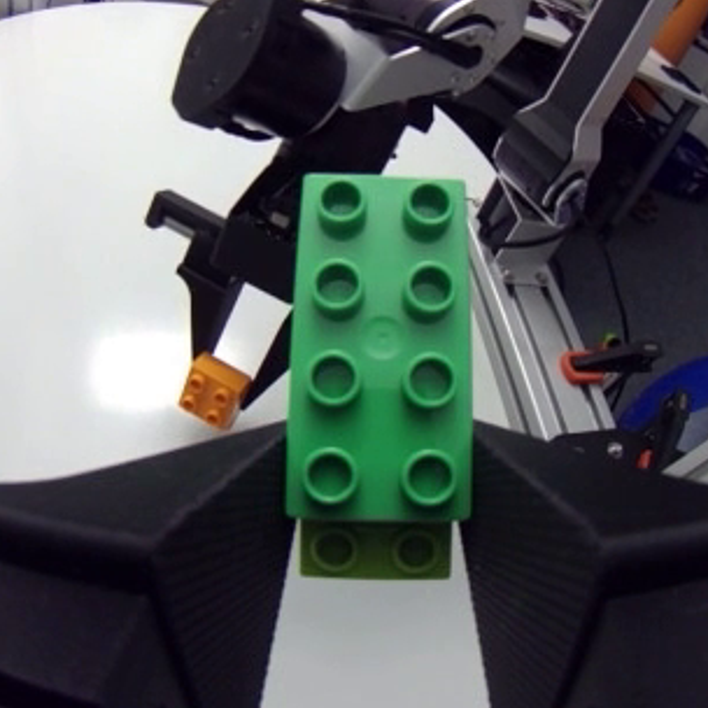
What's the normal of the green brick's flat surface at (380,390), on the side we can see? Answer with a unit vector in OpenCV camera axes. x=-0.05, y=-0.19, z=-0.98
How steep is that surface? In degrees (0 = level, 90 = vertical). 29 degrees
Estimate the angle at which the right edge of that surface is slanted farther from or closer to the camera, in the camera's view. 0 degrees
